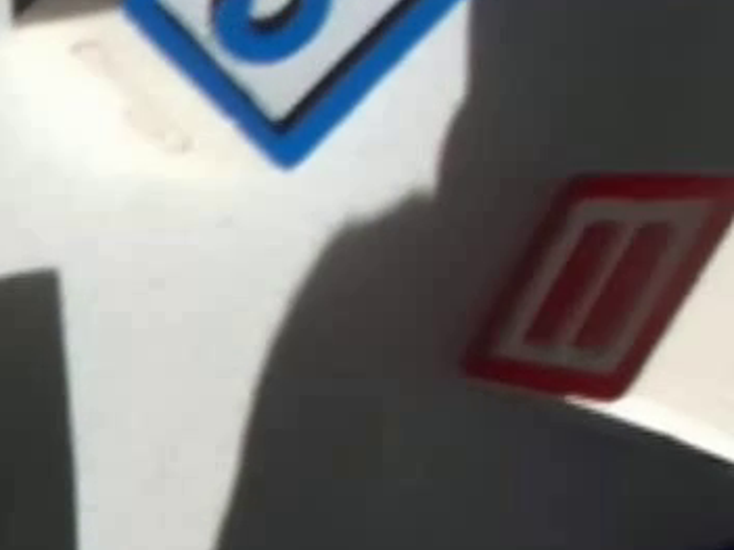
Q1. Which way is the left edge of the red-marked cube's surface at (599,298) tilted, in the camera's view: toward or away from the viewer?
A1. away

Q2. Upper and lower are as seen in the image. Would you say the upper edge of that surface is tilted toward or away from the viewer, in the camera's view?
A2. away

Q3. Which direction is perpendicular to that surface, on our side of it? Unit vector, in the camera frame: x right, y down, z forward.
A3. (-0.74, -0.41, -0.53)

